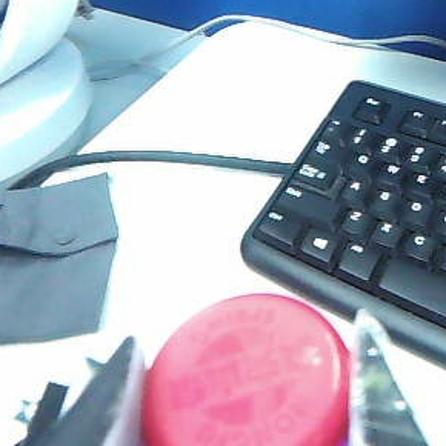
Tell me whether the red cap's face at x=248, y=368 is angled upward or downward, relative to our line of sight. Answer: upward
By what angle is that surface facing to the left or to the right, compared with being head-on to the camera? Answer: to the left by 9°
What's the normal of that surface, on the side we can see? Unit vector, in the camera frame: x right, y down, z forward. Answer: [-0.16, -0.67, -0.72]
